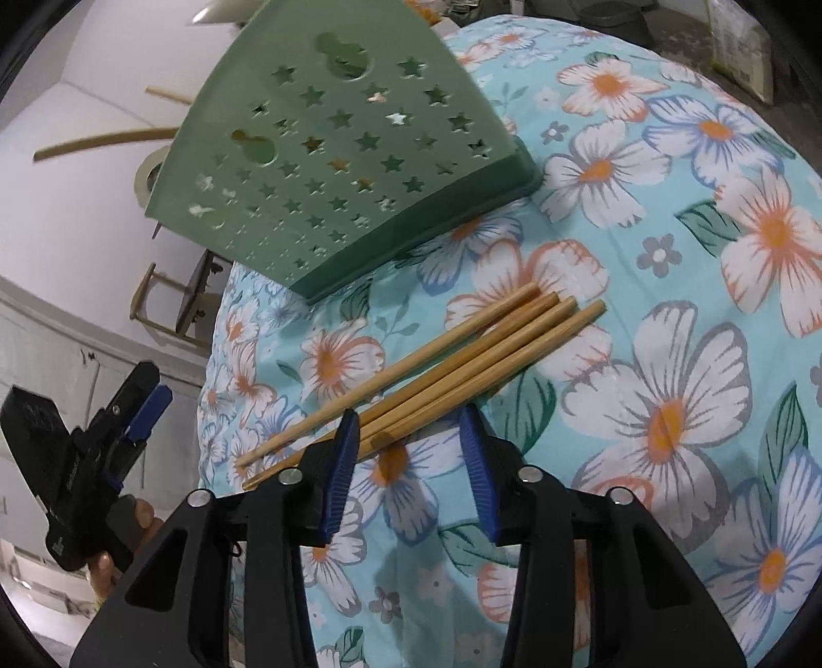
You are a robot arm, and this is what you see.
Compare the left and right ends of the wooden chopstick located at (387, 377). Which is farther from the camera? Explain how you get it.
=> Ends: left (236, 465); right (537, 284)
Axis, right to left (right, down, forward): (-0.77, 0.50, 0.40)
Result: the left end
